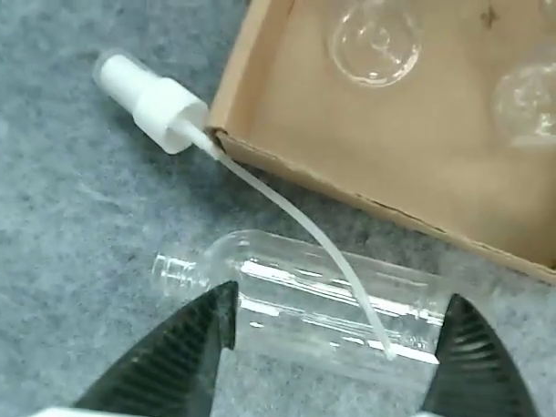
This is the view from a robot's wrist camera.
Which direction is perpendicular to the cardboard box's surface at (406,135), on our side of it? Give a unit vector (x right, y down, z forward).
[0.03, -0.06, -1.00]
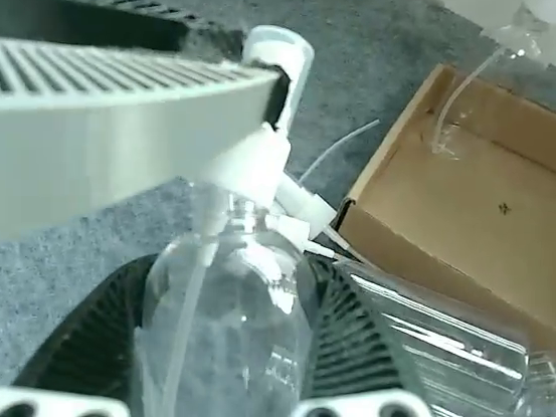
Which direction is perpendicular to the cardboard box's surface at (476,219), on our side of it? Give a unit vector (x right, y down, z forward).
[0.15, -0.58, -0.80]
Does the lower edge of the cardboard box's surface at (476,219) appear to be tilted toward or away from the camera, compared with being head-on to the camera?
Toward
